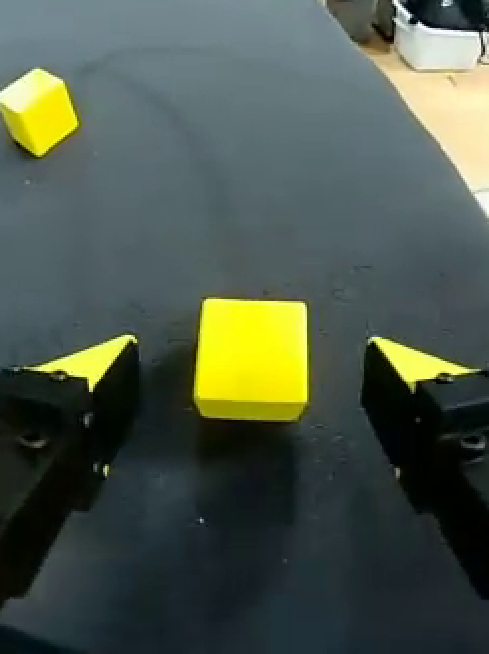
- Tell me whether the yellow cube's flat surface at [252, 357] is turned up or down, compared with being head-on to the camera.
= Up
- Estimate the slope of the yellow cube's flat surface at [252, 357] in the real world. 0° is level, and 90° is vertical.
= 1°
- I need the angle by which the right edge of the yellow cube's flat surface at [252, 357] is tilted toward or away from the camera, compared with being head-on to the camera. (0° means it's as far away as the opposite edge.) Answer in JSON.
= {"direction": "away", "degrees": 1}
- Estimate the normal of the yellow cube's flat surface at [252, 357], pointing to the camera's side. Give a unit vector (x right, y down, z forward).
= [0.01, -0.36, -0.93]
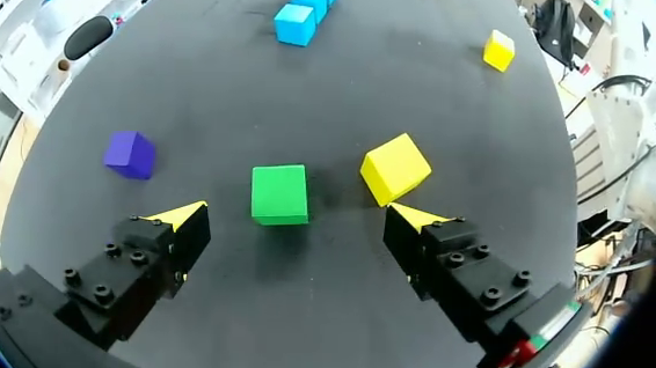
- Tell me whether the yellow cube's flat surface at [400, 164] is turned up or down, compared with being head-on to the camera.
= Up
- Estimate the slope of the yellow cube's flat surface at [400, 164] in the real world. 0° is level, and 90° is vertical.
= 1°
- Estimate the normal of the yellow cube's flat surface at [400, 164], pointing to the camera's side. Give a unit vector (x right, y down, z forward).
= [0.03, -0.31, -0.95]
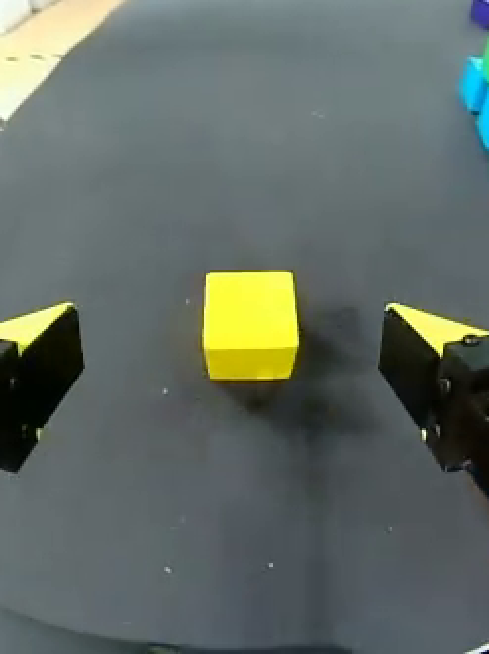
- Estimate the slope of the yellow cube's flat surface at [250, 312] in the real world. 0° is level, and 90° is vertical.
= 2°
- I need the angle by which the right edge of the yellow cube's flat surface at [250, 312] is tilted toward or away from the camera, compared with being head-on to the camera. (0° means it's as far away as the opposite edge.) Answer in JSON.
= {"direction": "toward", "degrees": 2}
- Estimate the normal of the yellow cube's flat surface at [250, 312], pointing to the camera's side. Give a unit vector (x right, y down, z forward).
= [-0.04, -0.47, -0.88]
